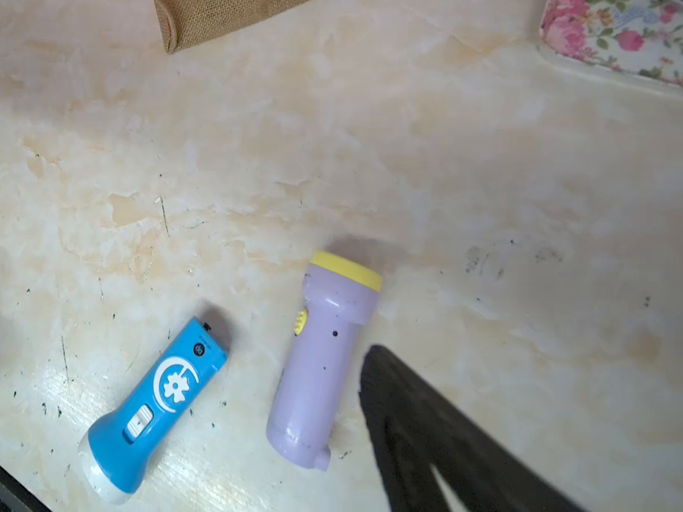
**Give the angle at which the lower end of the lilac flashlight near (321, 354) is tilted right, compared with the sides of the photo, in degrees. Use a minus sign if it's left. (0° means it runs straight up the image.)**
-16

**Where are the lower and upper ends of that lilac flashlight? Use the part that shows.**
(291, 461) and (347, 259)

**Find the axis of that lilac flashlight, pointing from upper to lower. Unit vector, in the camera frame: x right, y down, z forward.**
[-0.31, 0.95, -0.06]

